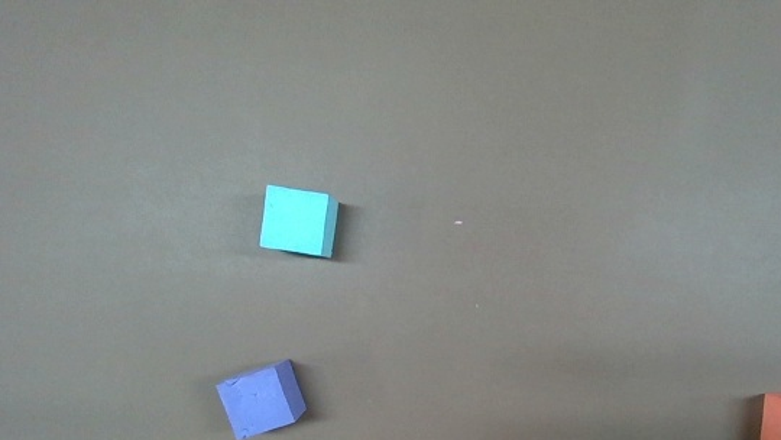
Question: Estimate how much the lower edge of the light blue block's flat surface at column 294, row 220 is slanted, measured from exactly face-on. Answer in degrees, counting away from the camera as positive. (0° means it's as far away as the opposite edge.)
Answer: -6

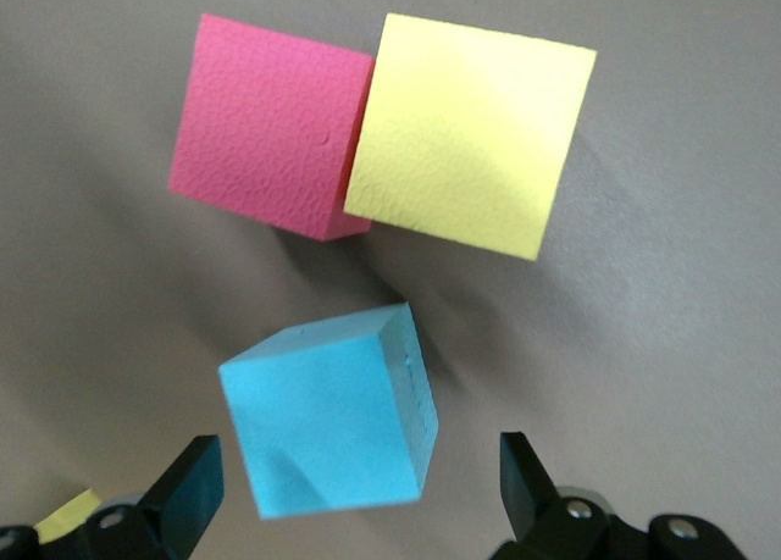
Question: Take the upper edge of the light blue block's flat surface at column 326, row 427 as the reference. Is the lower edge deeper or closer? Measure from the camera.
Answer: deeper

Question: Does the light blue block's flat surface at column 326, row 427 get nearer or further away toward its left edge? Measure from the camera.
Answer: further away

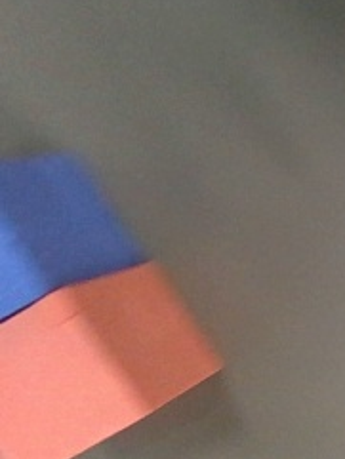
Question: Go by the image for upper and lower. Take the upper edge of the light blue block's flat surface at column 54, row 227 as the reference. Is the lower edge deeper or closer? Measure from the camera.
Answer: closer

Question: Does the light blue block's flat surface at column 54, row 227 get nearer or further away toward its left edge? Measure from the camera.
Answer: nearer

